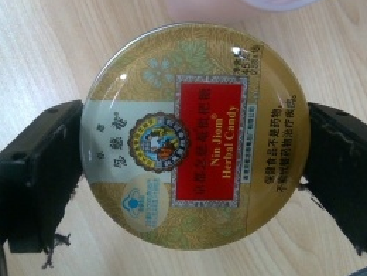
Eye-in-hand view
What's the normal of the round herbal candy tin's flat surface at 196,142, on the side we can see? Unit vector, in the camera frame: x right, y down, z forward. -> [0.10, 0.28, -0.96]
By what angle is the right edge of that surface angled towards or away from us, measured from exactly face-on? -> Away from us by 9°
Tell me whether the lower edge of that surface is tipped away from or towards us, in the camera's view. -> Away from us
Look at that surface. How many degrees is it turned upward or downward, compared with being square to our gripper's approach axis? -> Upward by 8°
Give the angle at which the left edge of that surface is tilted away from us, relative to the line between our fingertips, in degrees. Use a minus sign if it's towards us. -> -1
